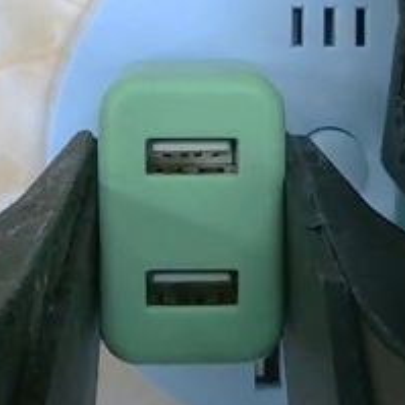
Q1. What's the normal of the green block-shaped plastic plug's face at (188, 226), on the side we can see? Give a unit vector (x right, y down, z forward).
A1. [0.06, 0.18, -0.98]

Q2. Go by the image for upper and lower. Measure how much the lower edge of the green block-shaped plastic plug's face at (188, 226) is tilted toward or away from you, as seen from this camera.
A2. 12° away

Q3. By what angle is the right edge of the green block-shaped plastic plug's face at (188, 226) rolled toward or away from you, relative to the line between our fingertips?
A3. 4° away

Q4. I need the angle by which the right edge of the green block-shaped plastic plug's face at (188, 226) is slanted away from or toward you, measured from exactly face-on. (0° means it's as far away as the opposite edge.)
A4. 3° away

